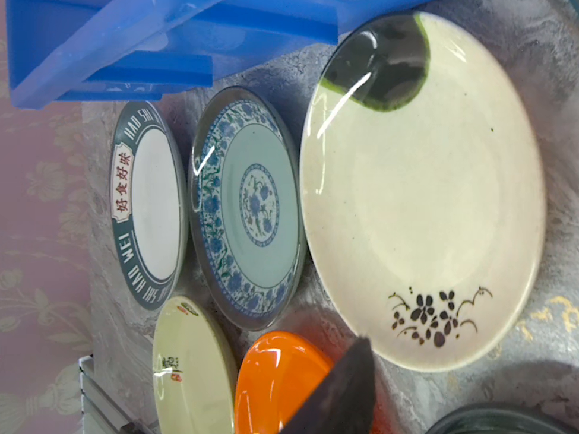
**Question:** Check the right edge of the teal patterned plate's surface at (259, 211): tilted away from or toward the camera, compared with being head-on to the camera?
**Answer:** toward

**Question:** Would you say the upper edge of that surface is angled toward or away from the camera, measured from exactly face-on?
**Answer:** toward

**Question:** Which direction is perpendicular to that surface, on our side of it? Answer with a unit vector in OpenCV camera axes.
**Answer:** (-0.84, 0.14, -0.52)

